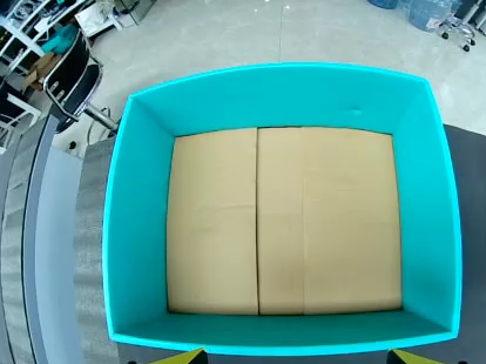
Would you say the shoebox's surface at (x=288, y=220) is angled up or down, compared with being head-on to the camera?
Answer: up
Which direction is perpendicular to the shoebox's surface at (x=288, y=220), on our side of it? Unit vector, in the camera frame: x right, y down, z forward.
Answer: x=-0.20, y=-0.31, z=-0.93
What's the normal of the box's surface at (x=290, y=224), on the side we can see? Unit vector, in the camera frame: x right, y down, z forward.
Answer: x=-0.20, y=-0.31, z=-0.93
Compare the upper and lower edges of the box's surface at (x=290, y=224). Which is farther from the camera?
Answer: the upper edge
